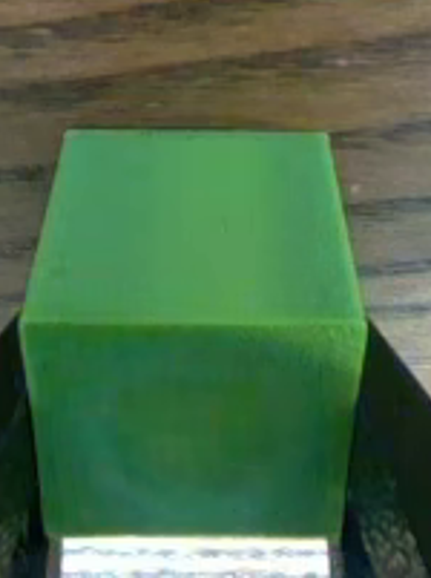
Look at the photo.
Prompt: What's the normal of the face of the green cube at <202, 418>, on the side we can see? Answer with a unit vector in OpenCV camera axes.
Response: x=0.01, y=0.62, z=-0.79

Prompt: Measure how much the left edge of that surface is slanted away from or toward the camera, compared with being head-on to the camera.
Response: 0°

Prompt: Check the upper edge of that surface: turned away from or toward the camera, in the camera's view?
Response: toward

